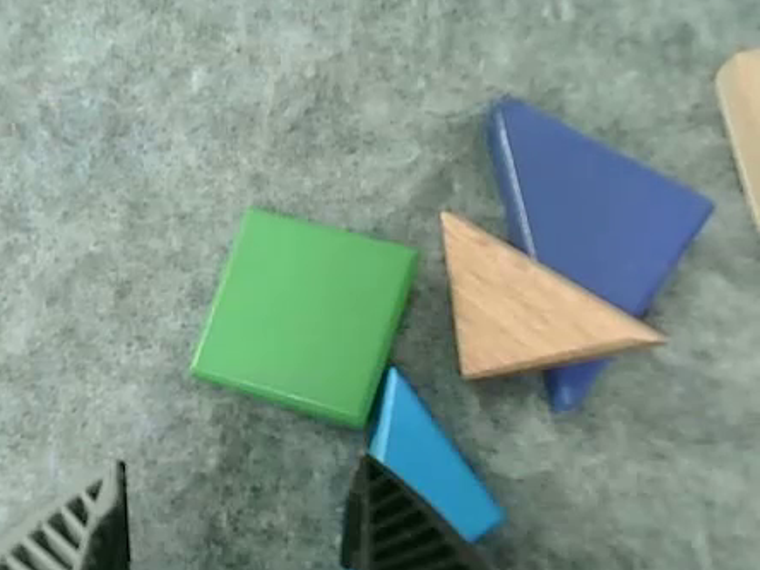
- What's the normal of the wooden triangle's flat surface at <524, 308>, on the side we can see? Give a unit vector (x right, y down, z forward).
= x=-0.54, y=-0.15, z=-0.83
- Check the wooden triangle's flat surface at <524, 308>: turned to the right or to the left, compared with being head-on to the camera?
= Left
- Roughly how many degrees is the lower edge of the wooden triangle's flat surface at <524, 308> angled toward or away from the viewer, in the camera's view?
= 8 degrees toward
